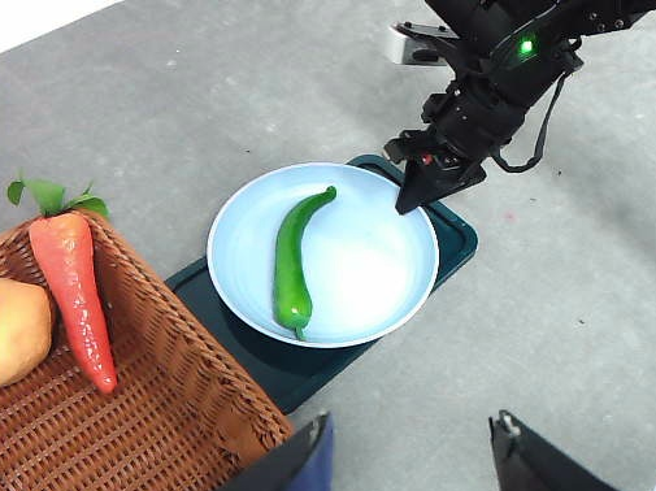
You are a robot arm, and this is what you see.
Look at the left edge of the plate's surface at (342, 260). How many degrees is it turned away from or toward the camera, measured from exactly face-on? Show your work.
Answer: Normal (right, down, forward): [0.00, -0.60, -0.80]
Result: toward the camera by 1°
